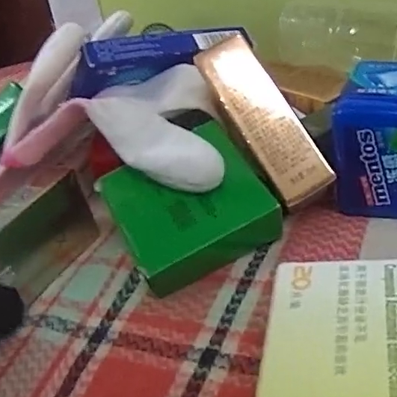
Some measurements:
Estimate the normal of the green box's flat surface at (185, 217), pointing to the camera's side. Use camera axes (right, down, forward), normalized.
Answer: (-0.16, -0.57, -0.81)
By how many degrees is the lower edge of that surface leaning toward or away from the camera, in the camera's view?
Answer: 33° toward the camera
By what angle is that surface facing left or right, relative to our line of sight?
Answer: 12° left
